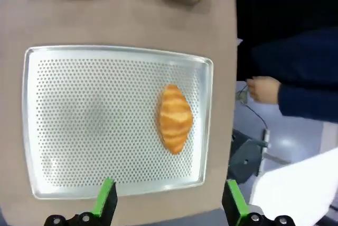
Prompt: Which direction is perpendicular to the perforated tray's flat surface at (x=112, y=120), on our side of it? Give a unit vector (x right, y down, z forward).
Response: (0.37, 0.09, -0.92)

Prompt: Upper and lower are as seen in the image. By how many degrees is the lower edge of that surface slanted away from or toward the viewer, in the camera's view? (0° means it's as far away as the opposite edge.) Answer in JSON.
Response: {"direction": "away", "degrees": 7}

